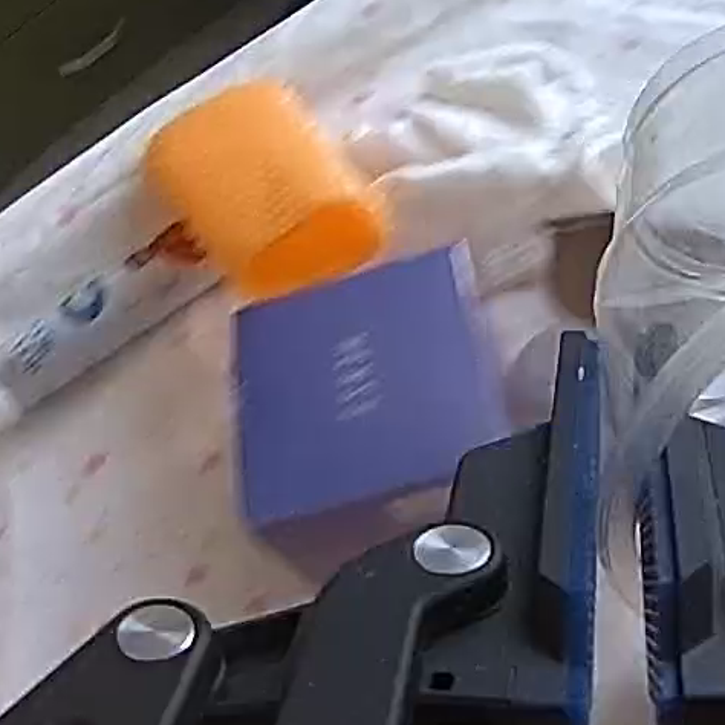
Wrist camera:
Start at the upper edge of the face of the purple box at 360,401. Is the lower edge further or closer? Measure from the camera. Closer.
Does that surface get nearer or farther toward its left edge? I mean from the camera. Farther.
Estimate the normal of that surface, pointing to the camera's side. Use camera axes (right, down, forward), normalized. [-0.33, -0.52, -0.79]
